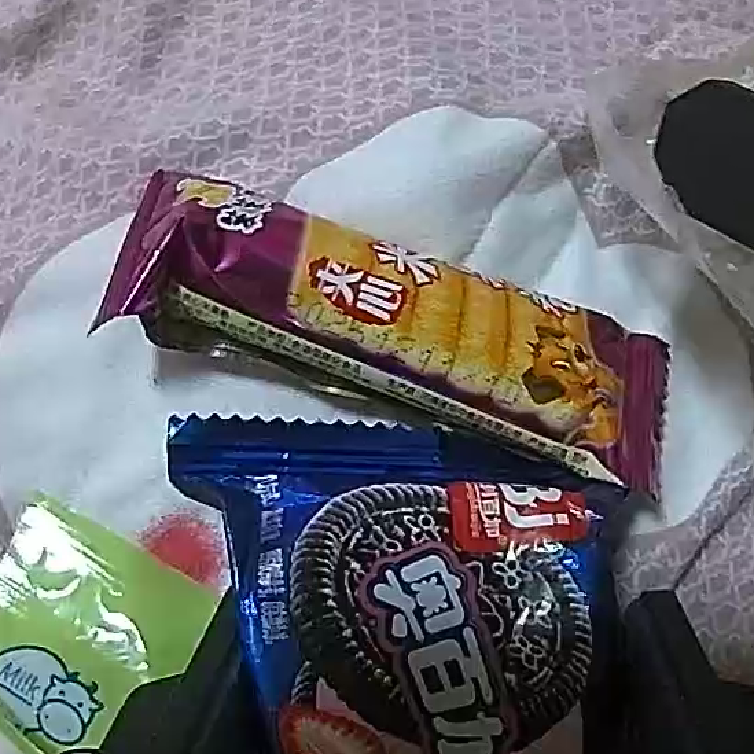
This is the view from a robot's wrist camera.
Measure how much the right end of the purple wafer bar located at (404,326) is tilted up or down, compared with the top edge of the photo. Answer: Down by 19°.
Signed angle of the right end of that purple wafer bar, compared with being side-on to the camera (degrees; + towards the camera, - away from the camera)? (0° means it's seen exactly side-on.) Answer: -5
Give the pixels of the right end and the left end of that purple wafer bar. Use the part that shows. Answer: (682,426) and (126,230)
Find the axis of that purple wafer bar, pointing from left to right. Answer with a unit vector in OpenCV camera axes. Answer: x=0.94, y=0.33, z=0.07
